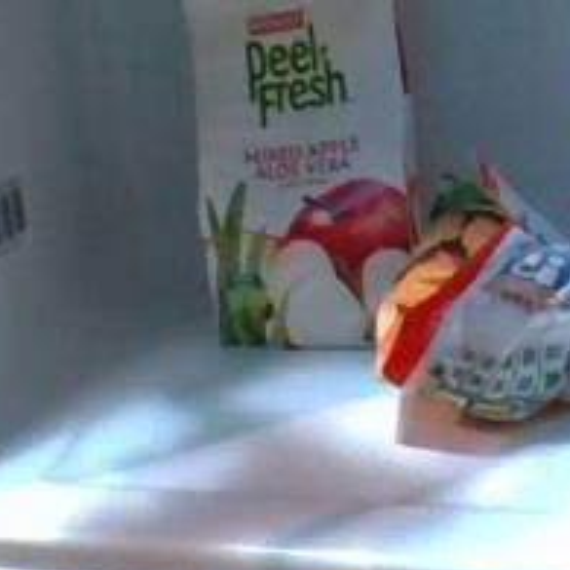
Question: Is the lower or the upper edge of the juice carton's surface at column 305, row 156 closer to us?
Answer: lower

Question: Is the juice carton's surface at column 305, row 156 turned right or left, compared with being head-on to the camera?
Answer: left

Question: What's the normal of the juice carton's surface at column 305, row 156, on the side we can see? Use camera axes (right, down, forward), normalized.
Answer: x=-0.19, y=-0.09, z=-0.98

